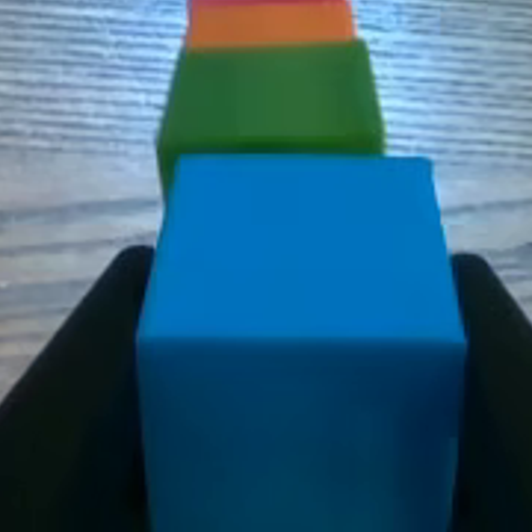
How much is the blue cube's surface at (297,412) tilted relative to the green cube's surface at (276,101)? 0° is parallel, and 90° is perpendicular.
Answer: 76 deg
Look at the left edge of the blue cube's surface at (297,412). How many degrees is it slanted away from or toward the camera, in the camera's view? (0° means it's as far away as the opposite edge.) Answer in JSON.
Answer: {"direction": "away", "degrees": 2}
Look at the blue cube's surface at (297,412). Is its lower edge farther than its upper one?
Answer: Yes
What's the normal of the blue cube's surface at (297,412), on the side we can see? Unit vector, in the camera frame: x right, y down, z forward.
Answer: (-0.05, 0.50, -0.86)
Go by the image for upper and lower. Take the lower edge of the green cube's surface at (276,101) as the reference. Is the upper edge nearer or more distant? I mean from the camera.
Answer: More distant
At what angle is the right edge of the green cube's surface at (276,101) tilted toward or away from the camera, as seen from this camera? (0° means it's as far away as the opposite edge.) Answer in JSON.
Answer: {"direction": "toward", "degrees": 6}
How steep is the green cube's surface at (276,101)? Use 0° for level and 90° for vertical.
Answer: 80 deg
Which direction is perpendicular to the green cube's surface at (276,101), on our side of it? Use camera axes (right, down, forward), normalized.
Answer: (-0.06, -0.72, -0.69)
